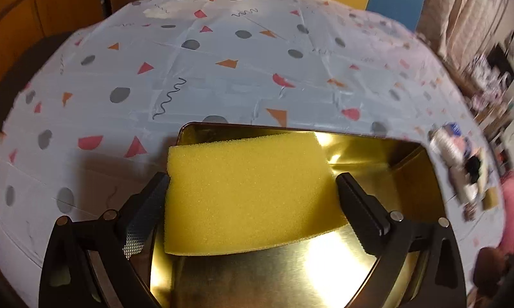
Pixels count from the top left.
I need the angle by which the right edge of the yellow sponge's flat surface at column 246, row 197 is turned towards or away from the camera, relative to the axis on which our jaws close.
2 degrees away.
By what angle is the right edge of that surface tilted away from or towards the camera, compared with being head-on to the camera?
1 degree away.
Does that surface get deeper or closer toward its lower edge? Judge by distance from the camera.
Closer.
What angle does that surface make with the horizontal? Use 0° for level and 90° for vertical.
6 degrees.
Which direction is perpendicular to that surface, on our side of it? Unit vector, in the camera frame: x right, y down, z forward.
(0.07, -0.47, -0.88)
